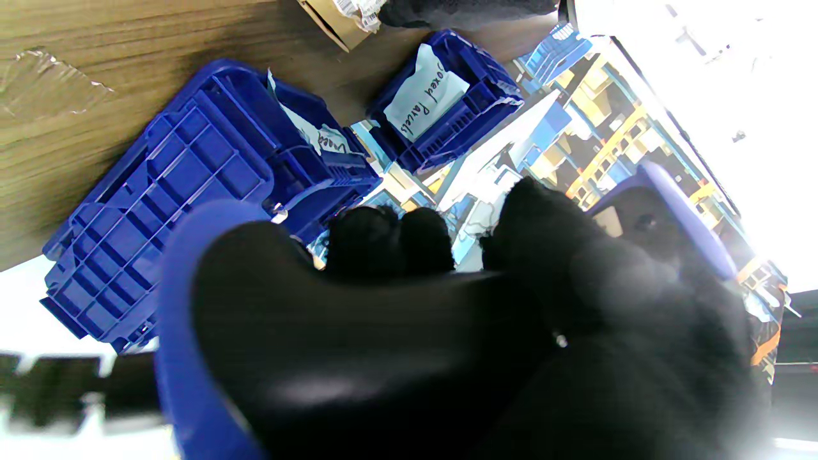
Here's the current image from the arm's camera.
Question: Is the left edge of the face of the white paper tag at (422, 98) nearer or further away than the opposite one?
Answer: Further away

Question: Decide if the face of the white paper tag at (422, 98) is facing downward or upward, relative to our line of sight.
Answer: Downward

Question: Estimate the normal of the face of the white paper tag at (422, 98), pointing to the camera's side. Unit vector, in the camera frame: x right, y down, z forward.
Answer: (-0.37, 0.48, -0.79)

